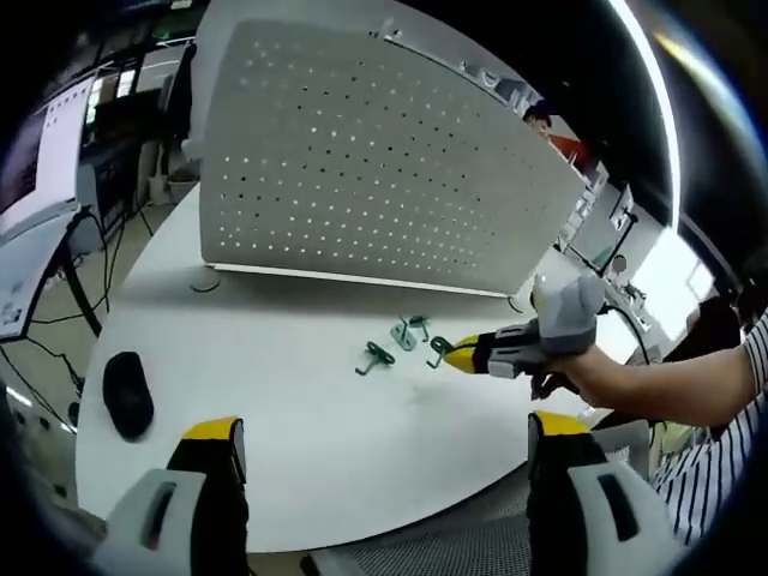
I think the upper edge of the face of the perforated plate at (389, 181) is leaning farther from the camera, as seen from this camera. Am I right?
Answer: Nope.
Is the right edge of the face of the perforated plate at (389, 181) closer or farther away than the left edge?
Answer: Farther away.
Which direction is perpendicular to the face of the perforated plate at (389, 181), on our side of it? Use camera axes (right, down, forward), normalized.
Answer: (0.27, 0.66, -0.70)
